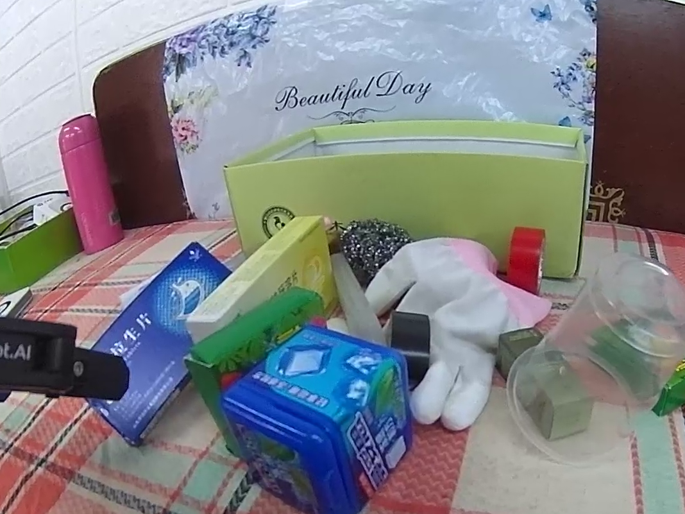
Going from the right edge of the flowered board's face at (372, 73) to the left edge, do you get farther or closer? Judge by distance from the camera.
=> farther
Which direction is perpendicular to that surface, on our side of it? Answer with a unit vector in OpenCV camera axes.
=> x=-0.38, y=0.38, z=-0.85
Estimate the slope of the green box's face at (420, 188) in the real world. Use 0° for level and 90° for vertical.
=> 88°
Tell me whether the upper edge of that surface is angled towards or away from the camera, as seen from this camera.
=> towards the camera
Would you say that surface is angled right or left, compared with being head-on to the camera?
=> left
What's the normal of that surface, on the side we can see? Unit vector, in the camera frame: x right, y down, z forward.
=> x=-0.40, y=0.44, z=-0.81
